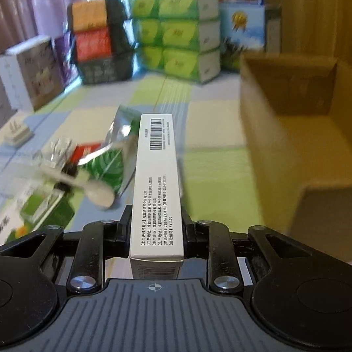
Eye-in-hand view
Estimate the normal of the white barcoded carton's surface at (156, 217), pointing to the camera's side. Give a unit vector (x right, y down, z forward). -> [-0.02, -0.78, -0.63]
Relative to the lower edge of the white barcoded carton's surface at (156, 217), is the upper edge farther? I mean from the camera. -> yes
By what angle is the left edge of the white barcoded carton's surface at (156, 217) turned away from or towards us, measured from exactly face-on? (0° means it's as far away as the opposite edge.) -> away by 5 degrees
